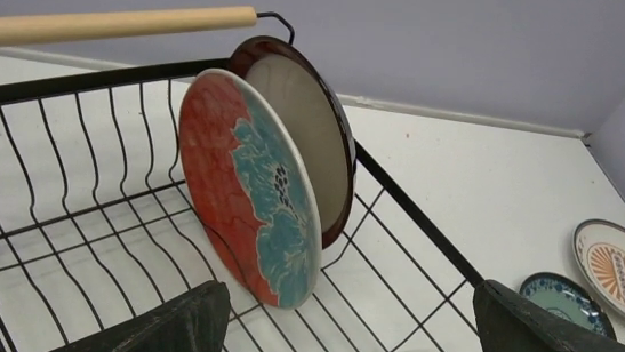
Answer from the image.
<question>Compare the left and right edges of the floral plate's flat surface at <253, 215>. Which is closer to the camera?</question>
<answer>Right</answer>
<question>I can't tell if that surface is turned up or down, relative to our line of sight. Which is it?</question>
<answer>Down</answer>
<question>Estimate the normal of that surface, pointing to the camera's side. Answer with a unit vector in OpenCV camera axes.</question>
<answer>x=-0.78, y=0.15, z=-0.60</answer>
